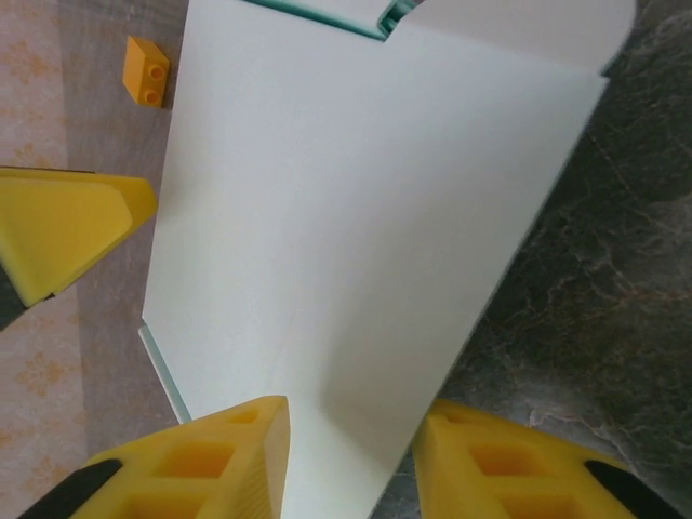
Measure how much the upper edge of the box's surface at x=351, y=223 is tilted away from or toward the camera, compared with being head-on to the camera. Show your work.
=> Normal (right, down, forward): (-0.72, 0.06, -0.69)
Result: 0 deg
